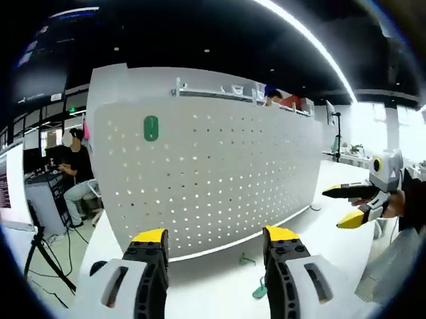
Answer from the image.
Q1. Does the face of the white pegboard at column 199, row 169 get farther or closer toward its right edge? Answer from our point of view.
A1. Farther

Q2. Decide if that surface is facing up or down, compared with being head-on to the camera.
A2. Down

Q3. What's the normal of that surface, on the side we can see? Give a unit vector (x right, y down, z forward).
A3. [0.39, 0.16, -0.91]

